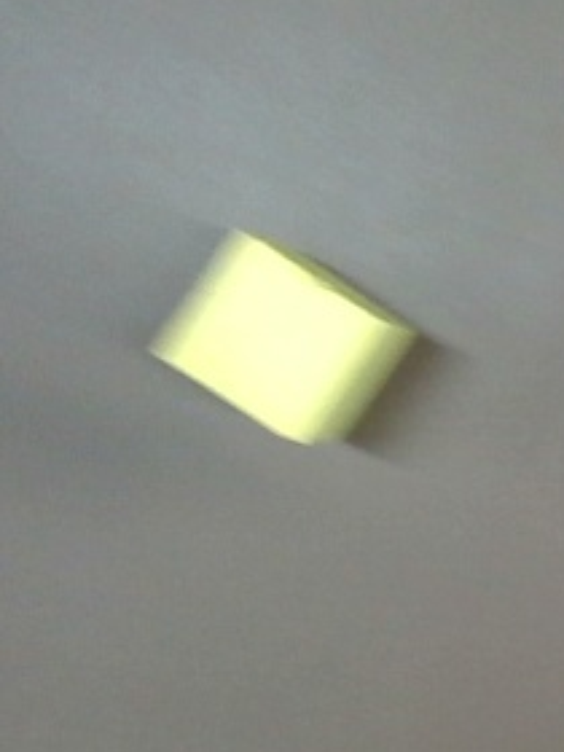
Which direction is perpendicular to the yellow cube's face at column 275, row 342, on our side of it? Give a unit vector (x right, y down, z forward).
[-0.28, 0.01, -0.96]
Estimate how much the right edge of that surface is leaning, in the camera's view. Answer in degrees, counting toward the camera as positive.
16
